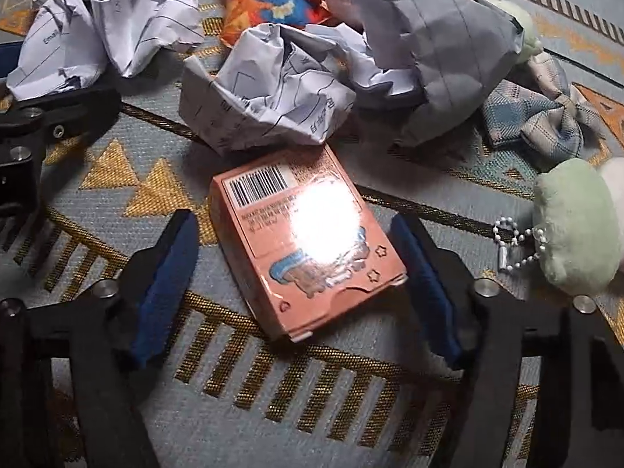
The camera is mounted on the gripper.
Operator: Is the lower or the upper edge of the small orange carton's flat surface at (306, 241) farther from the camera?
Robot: Upper
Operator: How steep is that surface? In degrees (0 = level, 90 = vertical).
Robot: 5 degrees
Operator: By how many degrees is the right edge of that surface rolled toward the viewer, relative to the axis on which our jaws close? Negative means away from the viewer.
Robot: -4
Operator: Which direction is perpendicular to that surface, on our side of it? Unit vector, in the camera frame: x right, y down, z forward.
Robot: (0.13, -0.28, -0.95)
